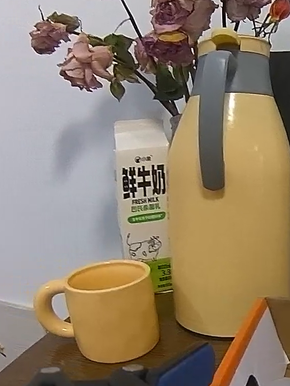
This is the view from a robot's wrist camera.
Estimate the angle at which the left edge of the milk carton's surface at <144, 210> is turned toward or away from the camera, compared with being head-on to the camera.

toward the camera by 4 deg

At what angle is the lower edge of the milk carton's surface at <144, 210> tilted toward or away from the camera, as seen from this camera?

away from the camera by 8 deg

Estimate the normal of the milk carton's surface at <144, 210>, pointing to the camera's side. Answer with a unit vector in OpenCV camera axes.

[0.06, 0.09, -0.99]

